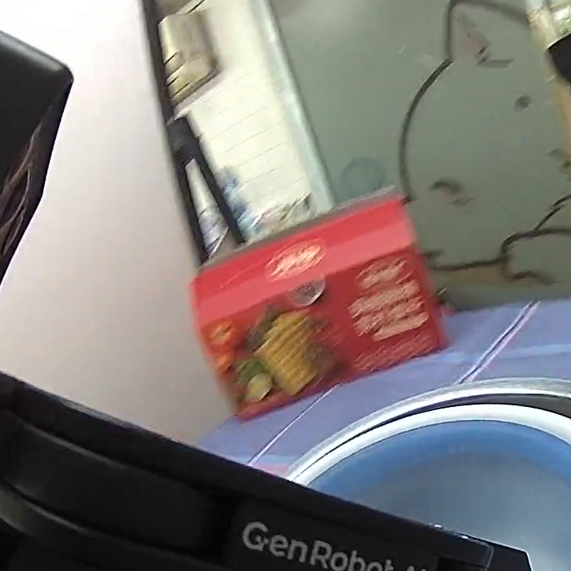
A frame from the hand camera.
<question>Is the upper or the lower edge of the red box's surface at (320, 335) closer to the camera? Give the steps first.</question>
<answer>Normal (right, down, forward): x=-0.16, y=0.19, z=-0.97
Result: The upper edge.</answer>
